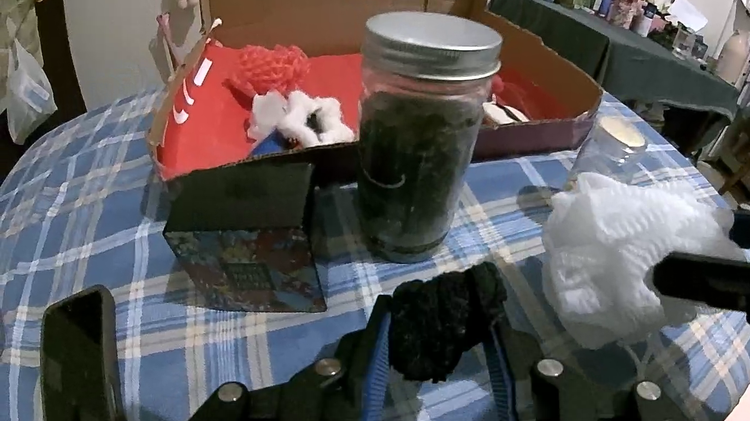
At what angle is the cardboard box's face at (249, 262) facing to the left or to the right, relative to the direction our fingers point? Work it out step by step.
Normal (right, down, forward): x=0.03, y=0.70, z=-0.71
Fingers: x=0.17, y=-0.24, z=0.96
Result: Right by 11 degrees

